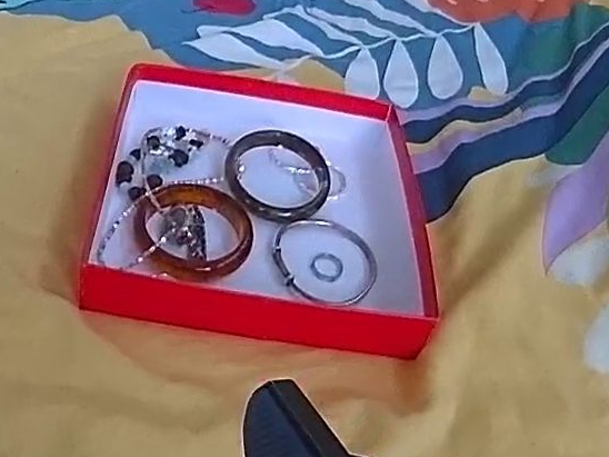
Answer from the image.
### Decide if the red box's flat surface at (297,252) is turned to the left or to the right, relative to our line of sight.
Right.

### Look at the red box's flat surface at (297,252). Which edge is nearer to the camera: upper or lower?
Lower.

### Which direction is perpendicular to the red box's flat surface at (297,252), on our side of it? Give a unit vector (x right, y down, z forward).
[0.25, -0.70, -0.67]

